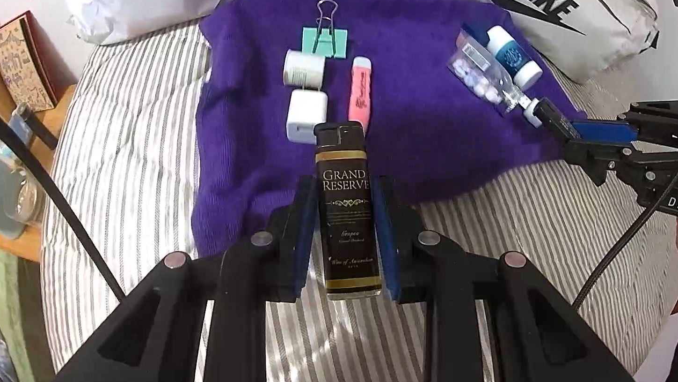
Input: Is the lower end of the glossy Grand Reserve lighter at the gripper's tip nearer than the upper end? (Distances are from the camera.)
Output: Yes
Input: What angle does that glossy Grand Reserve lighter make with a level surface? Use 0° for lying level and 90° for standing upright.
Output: 7°
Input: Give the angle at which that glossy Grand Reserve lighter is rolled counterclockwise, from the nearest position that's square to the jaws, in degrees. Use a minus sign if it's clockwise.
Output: 7
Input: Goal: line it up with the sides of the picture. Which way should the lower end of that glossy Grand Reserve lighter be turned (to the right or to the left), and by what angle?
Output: Turn it 5° to the left
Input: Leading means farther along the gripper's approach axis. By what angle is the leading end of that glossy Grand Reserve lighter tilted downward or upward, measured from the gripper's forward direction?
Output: 46° upward
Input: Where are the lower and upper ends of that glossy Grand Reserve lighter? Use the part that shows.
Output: <354, 298> and <337, 122>
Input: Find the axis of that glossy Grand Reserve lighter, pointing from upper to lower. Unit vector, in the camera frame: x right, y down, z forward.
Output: x=0.08, y=0.97, z=-0.21
